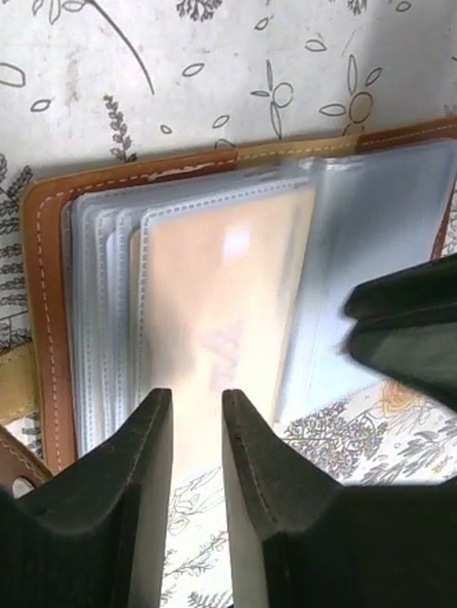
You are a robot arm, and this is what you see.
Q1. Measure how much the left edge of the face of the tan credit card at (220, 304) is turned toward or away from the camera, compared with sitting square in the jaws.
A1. 36 deg toward the camera

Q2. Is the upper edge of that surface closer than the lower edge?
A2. yes

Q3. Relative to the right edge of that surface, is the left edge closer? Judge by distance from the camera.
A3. yes

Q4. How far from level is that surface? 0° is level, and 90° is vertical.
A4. 2 deg

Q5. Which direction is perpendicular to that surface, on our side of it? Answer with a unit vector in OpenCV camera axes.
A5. [0.61, 0.45, -0.65]

